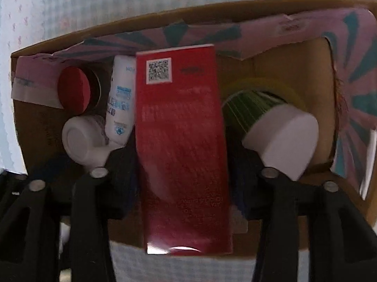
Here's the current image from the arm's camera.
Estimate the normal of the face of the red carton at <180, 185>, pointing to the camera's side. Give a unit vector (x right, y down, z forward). [-0.11, -0.01, -0.99]
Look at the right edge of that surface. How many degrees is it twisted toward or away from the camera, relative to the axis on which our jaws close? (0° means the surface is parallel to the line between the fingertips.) Toward by 8°.
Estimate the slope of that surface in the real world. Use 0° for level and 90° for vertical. 21°.
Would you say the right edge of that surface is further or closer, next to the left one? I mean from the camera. Closer.
